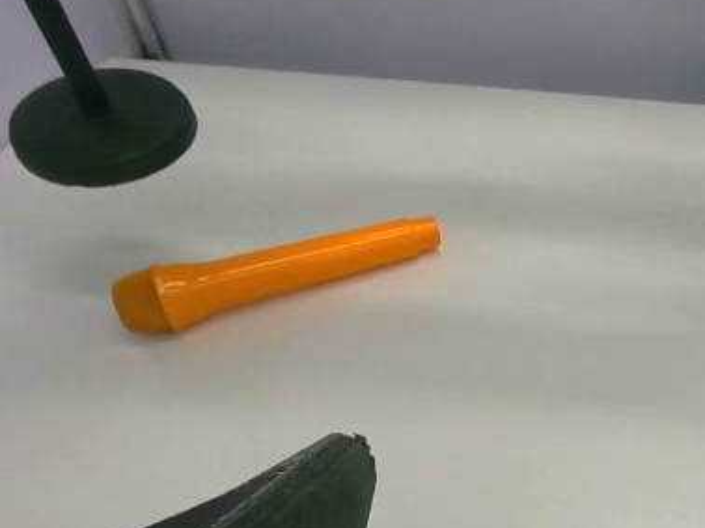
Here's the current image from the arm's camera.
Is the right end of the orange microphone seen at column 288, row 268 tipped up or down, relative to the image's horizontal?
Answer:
Up.
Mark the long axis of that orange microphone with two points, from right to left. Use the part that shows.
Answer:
column 439, row 230 and column 117, row 312
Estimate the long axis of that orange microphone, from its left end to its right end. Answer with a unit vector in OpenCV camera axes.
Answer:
[0.95, -0.27, 0.15]
